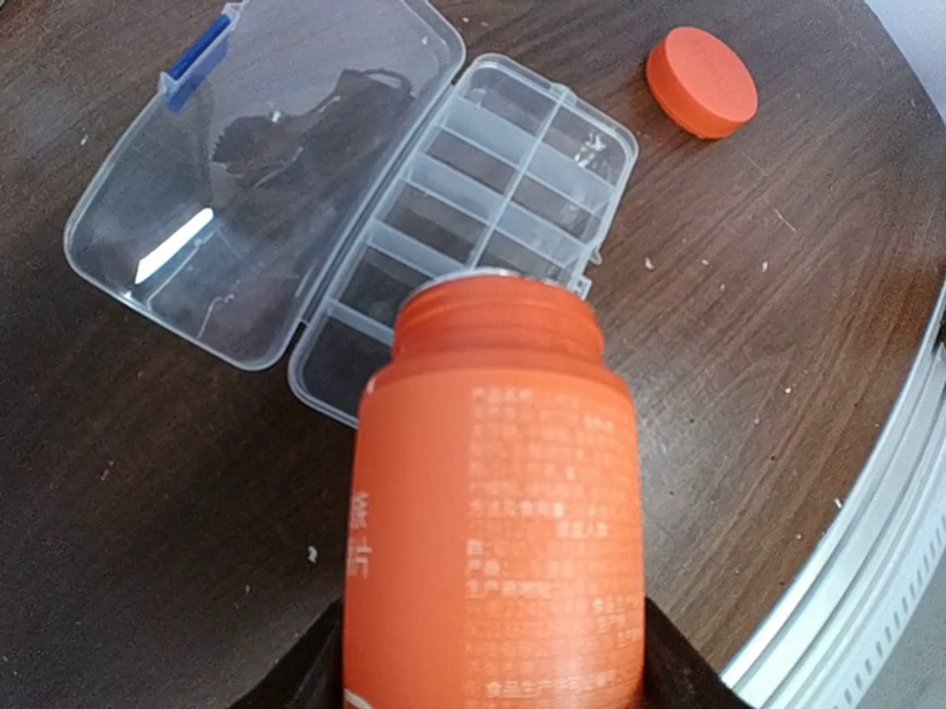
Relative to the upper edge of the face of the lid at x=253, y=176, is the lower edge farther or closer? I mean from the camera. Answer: Closer
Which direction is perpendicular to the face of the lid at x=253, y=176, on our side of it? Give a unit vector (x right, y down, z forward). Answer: (0.24, -0.12, -0.96)
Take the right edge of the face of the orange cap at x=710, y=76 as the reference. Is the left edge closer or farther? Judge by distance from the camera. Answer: Closer
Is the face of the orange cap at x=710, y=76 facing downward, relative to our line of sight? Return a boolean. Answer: False
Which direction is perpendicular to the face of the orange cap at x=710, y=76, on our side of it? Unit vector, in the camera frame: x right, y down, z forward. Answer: (0.21, -0.10, -0.97)
